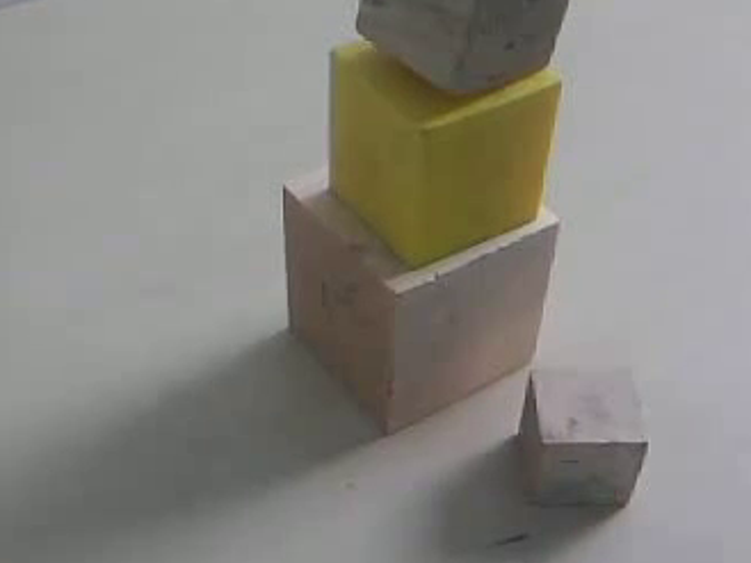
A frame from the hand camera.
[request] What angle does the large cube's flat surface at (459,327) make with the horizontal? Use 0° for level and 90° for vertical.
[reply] 90 degrees.
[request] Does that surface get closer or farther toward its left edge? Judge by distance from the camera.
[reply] Closer.
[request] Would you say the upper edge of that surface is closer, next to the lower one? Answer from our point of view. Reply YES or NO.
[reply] YES
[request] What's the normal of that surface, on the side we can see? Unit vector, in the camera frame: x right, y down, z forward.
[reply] x=0.57, y=0.55, z=-0.61
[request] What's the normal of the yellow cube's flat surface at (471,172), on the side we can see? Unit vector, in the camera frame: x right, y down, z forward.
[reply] x=0.53, y=0.57, z=-0.63
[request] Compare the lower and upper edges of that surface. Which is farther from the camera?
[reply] Lower.
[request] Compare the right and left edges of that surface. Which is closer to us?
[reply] Left.
